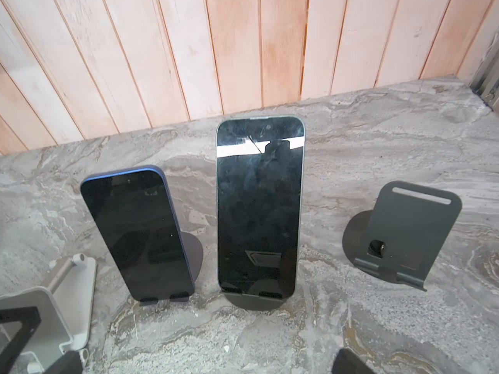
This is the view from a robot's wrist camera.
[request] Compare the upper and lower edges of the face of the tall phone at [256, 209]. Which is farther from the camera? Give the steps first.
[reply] Normal (right, down, forward): (-0.09, 0.12, -0.99)
Result: lower
